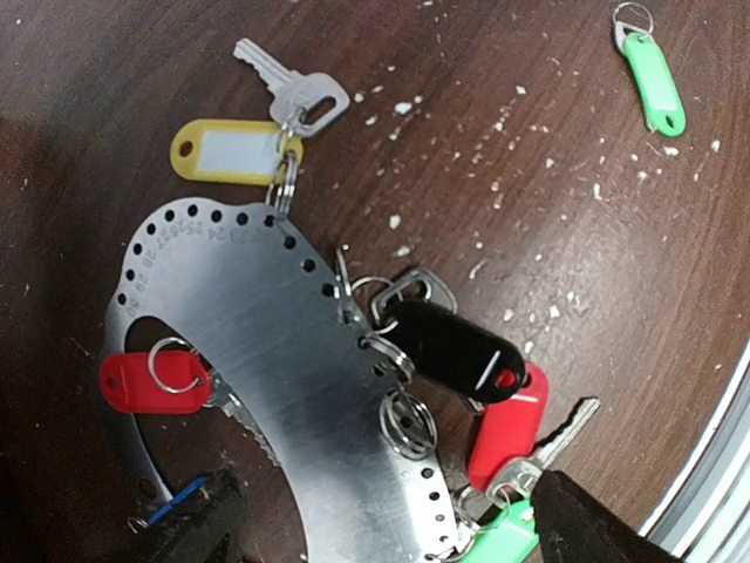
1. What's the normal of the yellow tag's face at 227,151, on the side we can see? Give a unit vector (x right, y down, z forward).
(-0.01, 0.02, -1.00)
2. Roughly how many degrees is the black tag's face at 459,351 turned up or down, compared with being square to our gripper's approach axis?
Up by 17 degrees
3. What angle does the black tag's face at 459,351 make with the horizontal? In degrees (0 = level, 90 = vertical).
12 degrees
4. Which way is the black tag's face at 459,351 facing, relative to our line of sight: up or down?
Down
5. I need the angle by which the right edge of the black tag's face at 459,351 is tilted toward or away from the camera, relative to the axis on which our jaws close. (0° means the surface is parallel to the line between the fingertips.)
Toward by 8 degrees
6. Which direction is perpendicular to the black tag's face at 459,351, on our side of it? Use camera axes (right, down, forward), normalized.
(-0.19, 0.10, -0.98)
